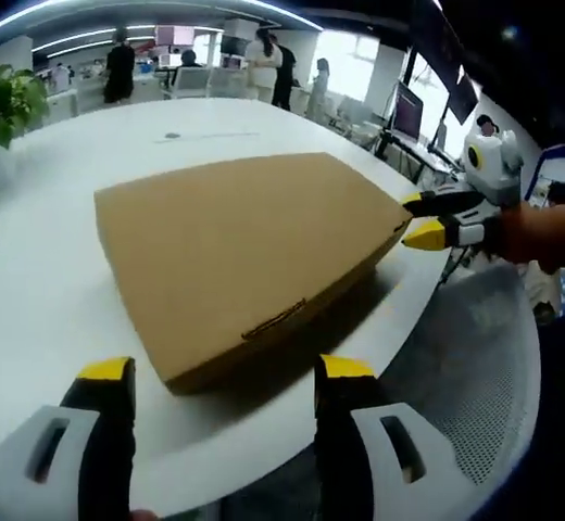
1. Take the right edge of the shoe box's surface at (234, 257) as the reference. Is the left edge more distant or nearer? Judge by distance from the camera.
nearer
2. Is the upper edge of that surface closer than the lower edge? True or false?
false
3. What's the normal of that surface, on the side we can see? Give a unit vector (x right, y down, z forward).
x=0.28, y=-0.62, z=-0.73
